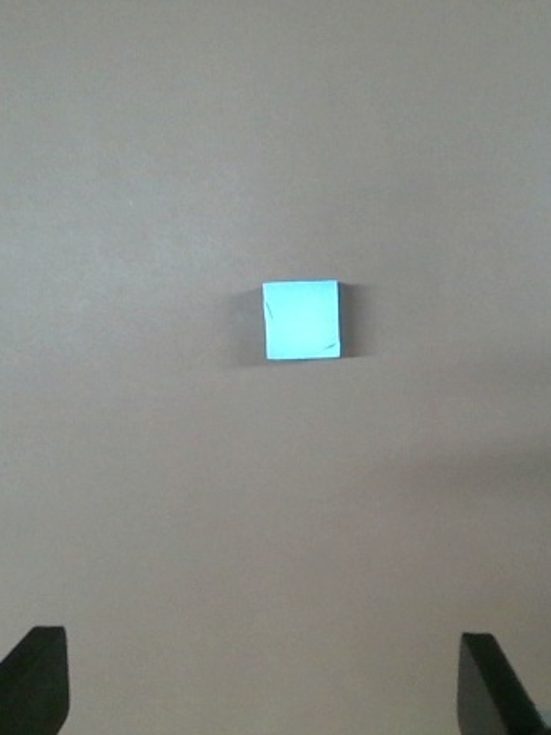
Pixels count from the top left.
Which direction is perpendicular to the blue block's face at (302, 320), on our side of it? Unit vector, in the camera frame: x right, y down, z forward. (-0.08, 0.07, -0.99)
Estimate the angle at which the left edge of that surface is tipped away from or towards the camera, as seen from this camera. 2° away from the camera
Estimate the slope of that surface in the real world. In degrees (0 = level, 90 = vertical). 2°
